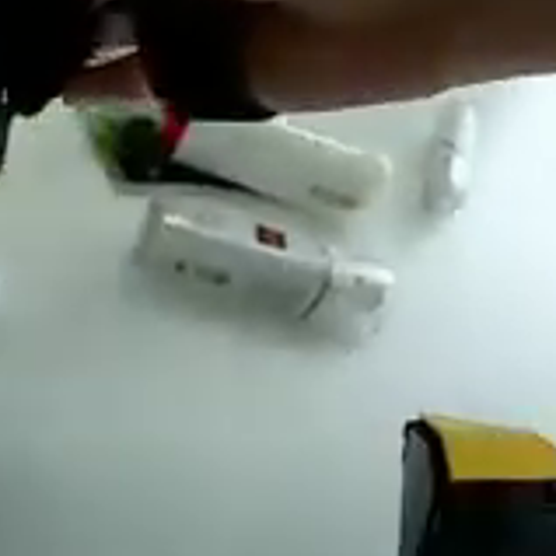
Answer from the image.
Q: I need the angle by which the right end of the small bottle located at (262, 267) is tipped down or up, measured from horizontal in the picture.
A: 20 deg down
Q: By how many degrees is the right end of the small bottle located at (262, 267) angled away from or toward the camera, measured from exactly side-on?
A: 19 deg away from the camera
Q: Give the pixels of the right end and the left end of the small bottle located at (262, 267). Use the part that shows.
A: (382, 310) and (141, 222)
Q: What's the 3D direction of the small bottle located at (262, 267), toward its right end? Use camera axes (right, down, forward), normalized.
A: x=0.88, y=0.33, z=0.35
